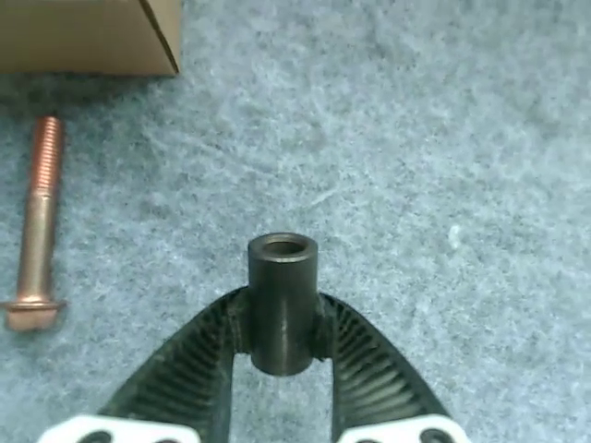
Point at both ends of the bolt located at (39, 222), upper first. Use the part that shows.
(51, 117) and (28, 330)
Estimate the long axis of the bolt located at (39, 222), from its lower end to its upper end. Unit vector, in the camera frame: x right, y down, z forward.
(0.02, -0.99, 0.14)
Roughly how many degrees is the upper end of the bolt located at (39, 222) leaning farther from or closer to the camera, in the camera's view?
Farther from the camera by 6°
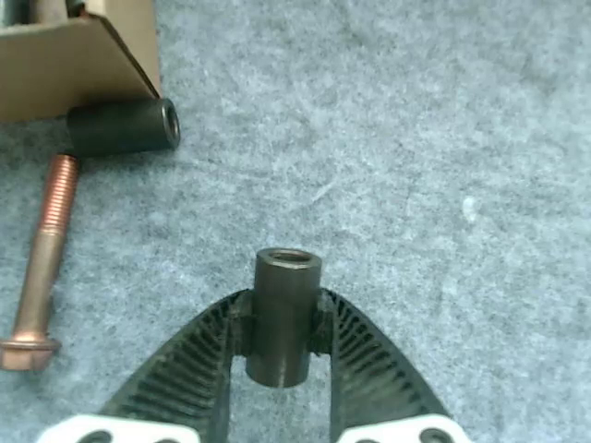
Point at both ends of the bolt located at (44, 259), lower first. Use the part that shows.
(21, 370) and (68, 155)
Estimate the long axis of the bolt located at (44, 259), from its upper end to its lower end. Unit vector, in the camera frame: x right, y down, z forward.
(-0.06, 0.96, -0.28)
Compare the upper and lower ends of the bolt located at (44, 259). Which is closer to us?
The lower end
